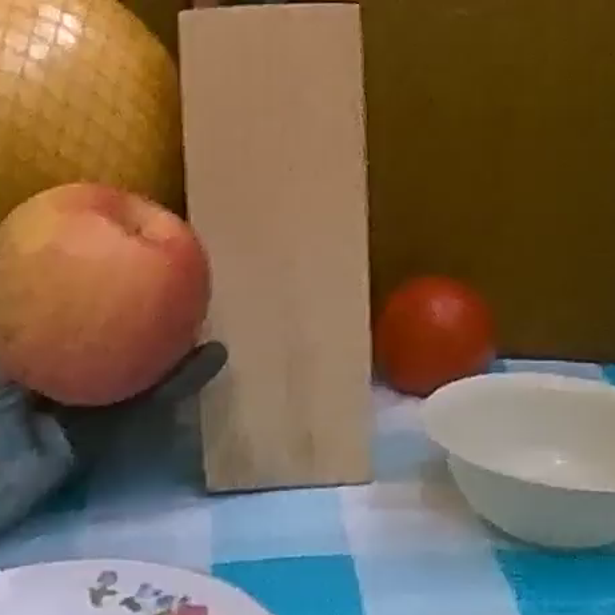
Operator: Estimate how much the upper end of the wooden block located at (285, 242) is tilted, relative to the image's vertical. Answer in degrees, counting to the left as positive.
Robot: 5
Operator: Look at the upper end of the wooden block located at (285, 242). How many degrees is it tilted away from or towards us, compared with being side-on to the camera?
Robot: 0 deg
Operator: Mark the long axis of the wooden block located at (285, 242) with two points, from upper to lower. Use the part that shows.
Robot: (264, 4) and (305, 486)
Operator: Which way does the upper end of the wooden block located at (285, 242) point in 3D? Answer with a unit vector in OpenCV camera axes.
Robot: (-0.07, -0.99, -0.07)
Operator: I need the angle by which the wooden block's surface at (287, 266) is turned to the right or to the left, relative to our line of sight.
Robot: right by 4 deg
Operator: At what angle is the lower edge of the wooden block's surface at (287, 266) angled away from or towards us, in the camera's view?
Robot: away by 2 deg
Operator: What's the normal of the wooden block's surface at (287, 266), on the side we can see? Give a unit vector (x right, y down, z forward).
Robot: (0.08, 0.07, -0.99)
